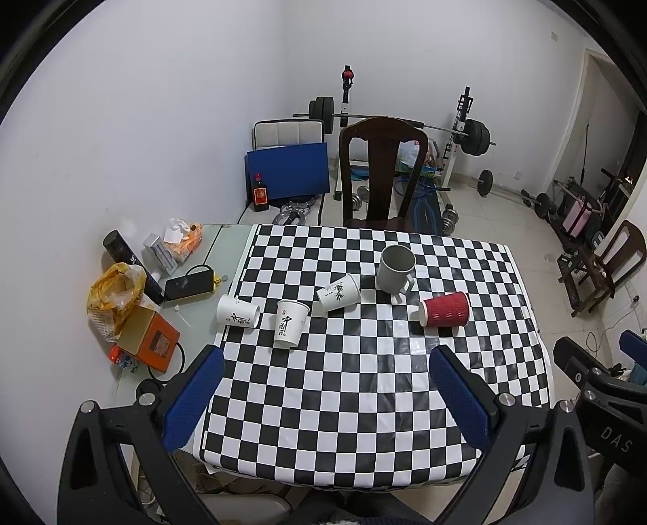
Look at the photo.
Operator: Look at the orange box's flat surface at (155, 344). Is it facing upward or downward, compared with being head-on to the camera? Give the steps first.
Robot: Normal (right, down, forward): x=0.98, y=0.14, z=-0.12
Result: Down
